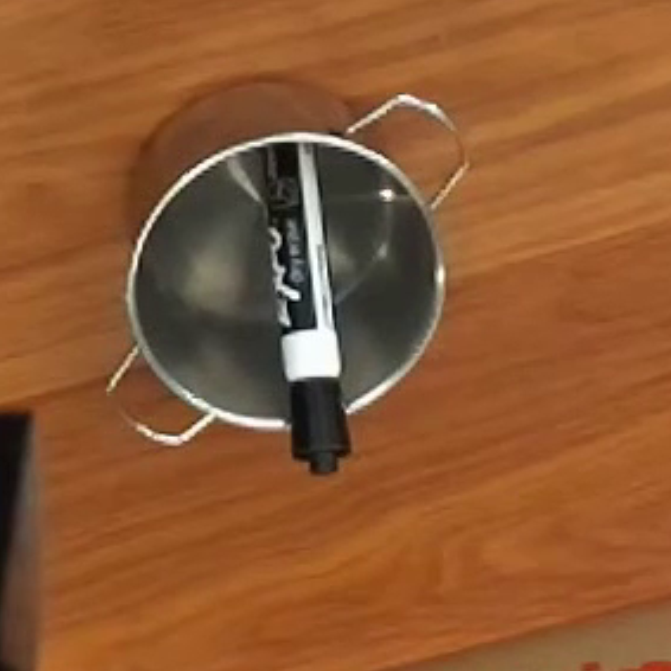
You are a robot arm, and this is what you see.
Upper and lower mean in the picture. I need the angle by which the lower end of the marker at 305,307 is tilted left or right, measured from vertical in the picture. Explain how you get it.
Ends: lower 322,474; upper 288,141
Result: Right by 6 degrees.
